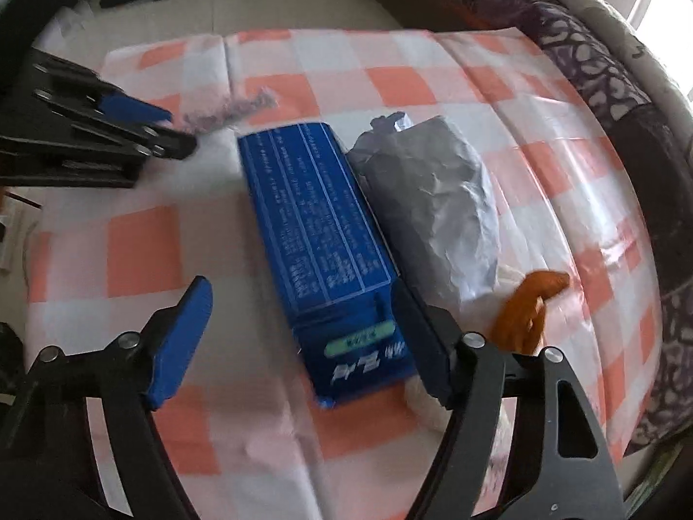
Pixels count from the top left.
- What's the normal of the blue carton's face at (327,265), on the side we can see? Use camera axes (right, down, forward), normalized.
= (0.14, -0.28, -0.95)
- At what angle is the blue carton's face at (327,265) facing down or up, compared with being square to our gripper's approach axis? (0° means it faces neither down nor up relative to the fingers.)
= Up by 41°.
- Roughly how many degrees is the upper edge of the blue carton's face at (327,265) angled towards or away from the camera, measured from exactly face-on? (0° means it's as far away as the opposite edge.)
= Away from the camera by 15°.
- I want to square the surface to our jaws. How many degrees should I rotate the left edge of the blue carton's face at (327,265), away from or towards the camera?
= 0°.
